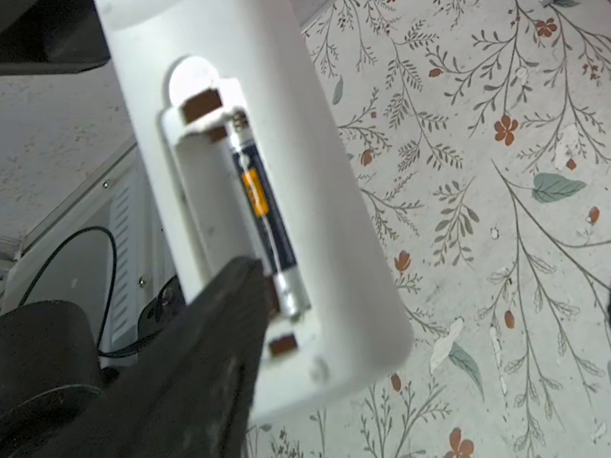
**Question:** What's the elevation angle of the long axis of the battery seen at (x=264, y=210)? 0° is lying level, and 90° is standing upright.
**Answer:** 33°

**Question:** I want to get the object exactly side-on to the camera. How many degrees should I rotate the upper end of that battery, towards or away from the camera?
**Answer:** turn it 2° away from the camera

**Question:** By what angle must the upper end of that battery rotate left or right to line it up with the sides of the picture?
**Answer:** turn it 18° right

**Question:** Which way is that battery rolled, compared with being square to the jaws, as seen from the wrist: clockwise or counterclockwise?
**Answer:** counterclockwise

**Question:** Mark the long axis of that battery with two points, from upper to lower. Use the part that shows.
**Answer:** (x=233, y=113) and (x=298, y=315)

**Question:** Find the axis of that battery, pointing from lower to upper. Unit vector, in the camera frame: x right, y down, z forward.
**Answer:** x=-0.39, y=-0.92, z=-0.09

